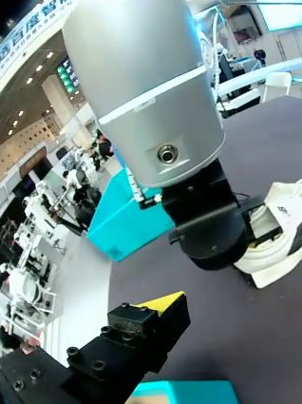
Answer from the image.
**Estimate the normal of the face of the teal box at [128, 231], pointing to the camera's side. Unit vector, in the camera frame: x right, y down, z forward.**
[-0.05, 0.56, -0.82]

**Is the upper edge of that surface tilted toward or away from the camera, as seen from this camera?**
Toward

